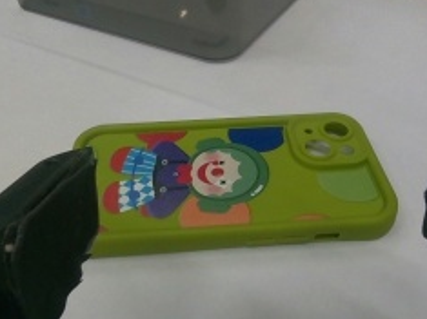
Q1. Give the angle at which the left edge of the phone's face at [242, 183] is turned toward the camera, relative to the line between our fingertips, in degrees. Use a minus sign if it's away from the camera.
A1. -2

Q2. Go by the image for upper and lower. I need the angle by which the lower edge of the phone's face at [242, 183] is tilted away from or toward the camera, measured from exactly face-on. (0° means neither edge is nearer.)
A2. Toward by 41°.

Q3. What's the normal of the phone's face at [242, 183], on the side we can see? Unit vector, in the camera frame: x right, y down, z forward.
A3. [-0.04, -0.70, -0.72]

